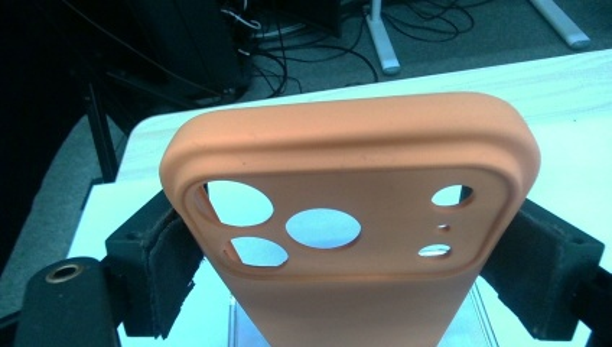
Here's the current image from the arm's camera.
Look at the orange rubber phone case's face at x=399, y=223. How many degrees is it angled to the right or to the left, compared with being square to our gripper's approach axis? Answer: 3° left
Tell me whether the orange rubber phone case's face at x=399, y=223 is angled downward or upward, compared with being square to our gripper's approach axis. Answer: down
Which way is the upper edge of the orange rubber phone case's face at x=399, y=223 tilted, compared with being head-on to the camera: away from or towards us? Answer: towards
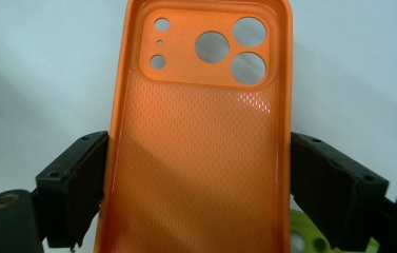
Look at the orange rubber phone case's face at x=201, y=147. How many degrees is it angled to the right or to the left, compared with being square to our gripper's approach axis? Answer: 2° left
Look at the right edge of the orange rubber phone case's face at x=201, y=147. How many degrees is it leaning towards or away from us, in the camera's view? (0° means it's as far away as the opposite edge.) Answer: 6° away
